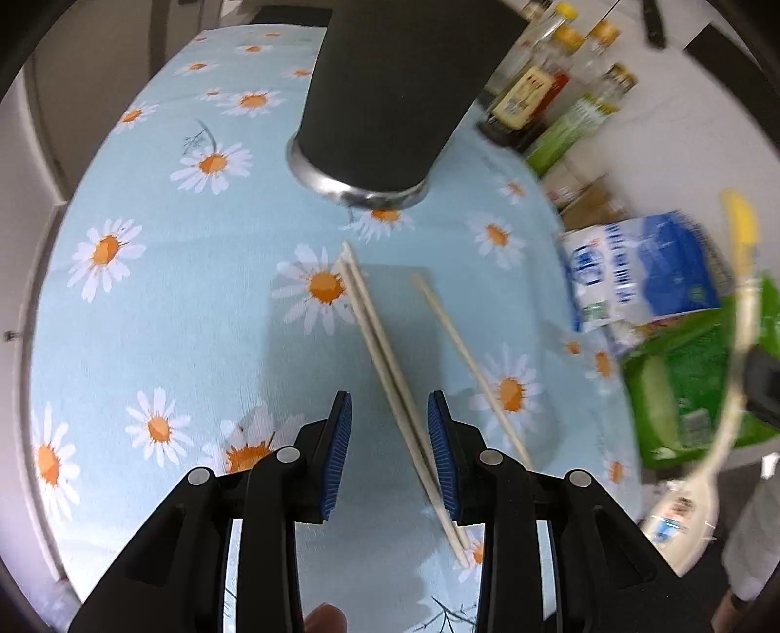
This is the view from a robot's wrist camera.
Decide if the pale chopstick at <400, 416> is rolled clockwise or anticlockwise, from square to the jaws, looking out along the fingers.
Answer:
Anticlockwise
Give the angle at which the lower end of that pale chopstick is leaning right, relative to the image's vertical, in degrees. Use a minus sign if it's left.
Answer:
22
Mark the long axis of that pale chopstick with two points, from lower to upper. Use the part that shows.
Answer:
<465, 568> and <340, 259>
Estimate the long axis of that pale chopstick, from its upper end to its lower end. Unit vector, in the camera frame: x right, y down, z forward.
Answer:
(0.37, 0.89, -0.27)
